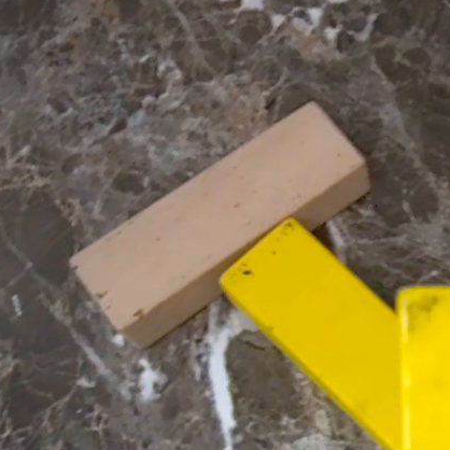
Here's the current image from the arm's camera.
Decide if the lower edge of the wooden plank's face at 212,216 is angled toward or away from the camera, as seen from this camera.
Toward.
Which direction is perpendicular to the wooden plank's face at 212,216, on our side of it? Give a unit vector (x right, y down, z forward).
(-0.28, -0.54, -0.80)
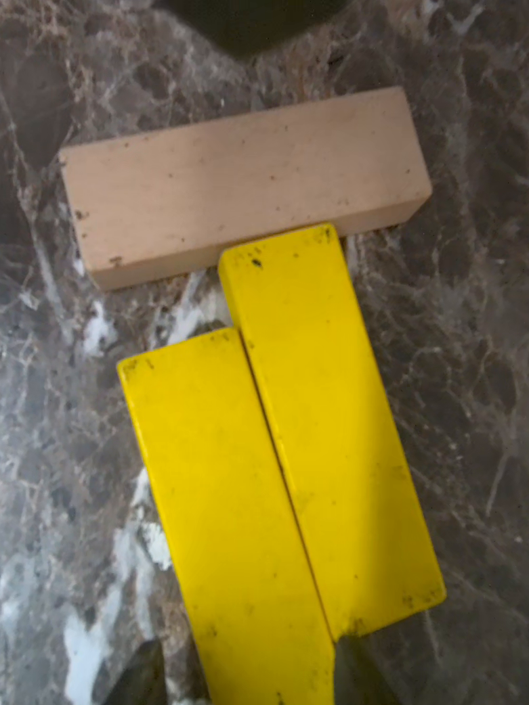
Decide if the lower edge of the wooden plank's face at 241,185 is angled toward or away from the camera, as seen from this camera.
Toward.
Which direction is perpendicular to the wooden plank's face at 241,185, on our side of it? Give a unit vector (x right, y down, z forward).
(0.16, -0.19, -0.97)
